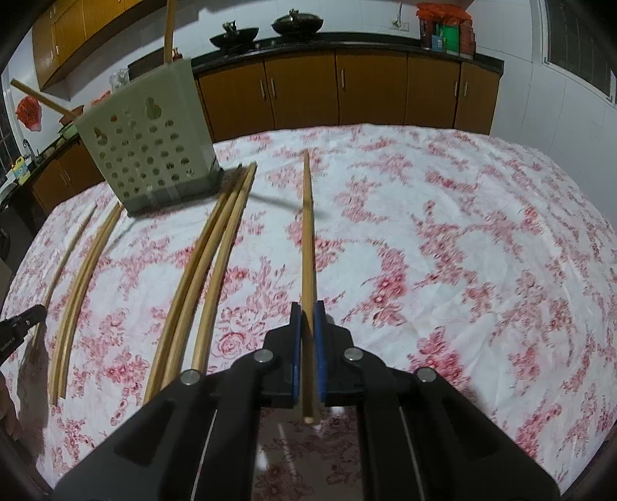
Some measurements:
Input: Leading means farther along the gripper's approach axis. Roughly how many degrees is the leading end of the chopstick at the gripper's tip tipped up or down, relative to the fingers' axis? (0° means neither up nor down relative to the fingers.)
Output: 32° up
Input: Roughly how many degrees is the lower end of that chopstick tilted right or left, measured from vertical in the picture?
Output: 0°
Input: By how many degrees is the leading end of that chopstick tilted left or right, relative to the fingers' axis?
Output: 0°
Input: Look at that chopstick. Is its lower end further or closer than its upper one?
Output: closer
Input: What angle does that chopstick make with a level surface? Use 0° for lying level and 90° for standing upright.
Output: 3°
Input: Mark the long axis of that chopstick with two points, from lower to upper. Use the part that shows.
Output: (308, 424) and (307, 150)
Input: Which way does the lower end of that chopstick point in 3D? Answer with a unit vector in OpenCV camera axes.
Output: x=0.00, y=0.73, z=-0.68
